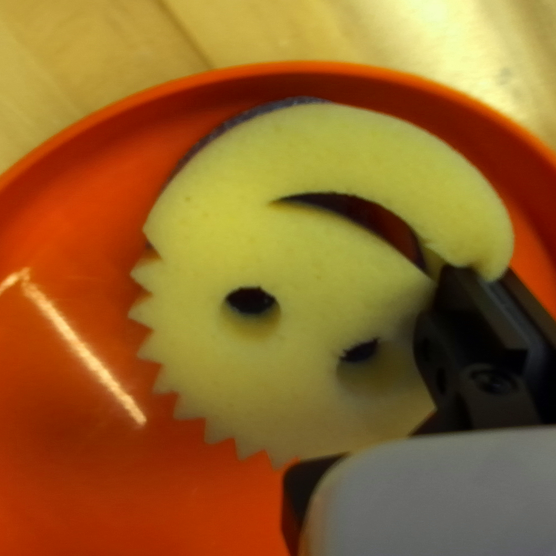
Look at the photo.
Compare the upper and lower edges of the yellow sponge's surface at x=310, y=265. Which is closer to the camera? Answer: upper
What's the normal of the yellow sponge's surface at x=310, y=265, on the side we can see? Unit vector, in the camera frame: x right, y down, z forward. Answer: x=-0.03, y=0.41, z=-0.91
